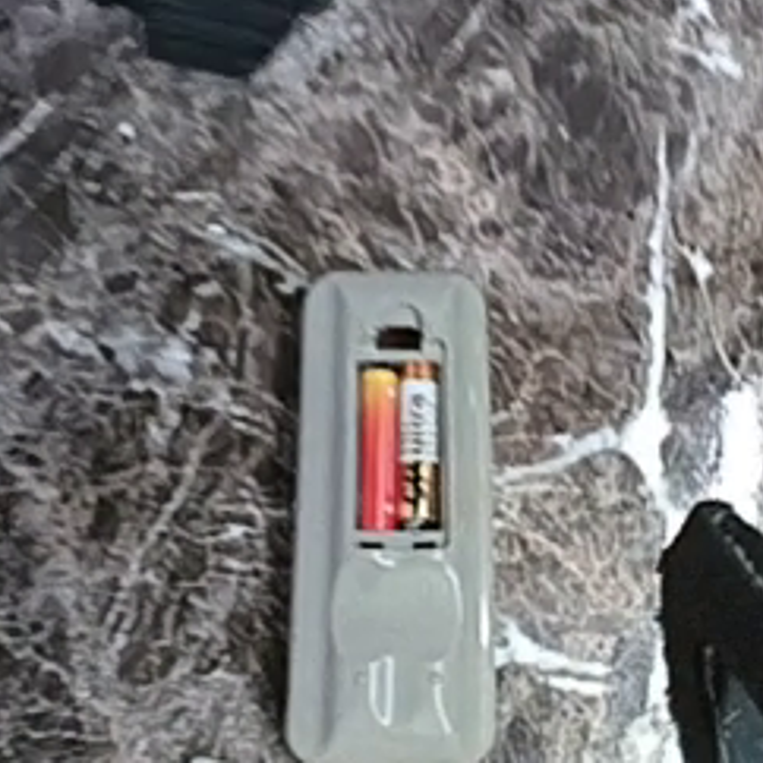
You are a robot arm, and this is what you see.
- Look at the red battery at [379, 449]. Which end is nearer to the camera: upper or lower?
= the lower end
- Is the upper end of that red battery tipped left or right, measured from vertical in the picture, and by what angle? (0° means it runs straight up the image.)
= 0 degrees
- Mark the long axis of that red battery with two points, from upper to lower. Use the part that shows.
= [379, 367] and [380, 531]
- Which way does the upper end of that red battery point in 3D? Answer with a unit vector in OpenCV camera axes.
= (-0.02, -0.95, 0.32)
